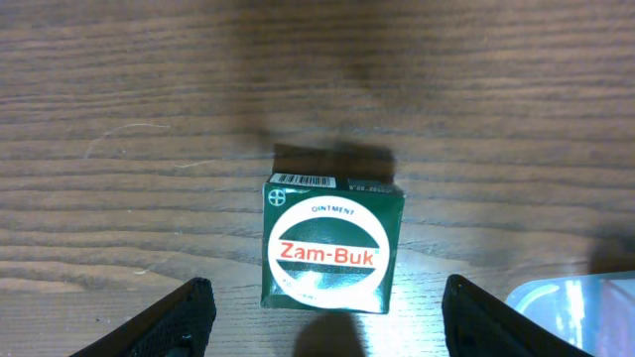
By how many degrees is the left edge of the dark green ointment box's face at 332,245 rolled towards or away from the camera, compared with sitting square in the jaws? Away from the camera by 1°
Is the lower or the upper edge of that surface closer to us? The upper edge
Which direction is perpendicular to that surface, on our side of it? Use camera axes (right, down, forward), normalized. [-0.03, 0.11, -0.99]
